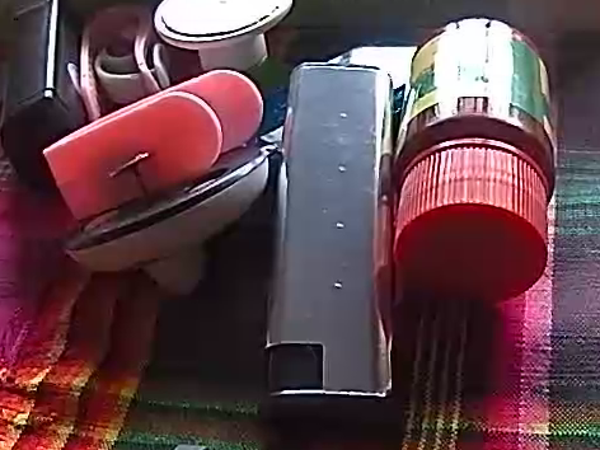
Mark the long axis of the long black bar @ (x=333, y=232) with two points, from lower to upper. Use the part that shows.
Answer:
(x=329, y=414) and (x=342, y=50)
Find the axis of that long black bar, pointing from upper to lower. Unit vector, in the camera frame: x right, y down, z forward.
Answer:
x=-0.05, y=0.83, z=-0.55
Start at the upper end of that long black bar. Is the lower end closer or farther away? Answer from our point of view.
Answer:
closer
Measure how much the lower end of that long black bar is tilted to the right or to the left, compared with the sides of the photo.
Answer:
2 degrees left
